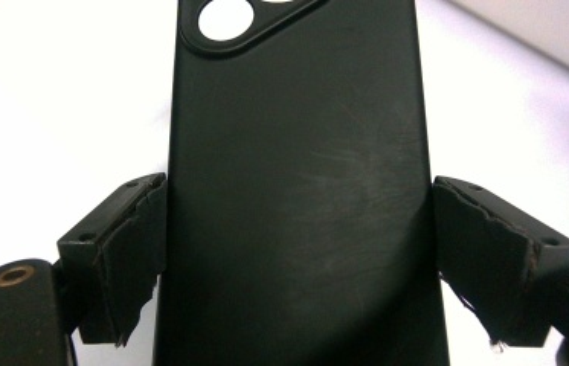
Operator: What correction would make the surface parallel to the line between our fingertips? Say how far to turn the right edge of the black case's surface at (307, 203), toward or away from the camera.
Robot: Turn it 3° away from the camera
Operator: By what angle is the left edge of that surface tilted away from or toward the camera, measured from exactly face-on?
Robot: 4° toward the camera
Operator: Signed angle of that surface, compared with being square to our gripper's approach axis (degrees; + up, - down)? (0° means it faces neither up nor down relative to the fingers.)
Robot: 27
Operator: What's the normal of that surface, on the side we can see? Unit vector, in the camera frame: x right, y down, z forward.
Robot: (0.01, -0.16, -0.99)
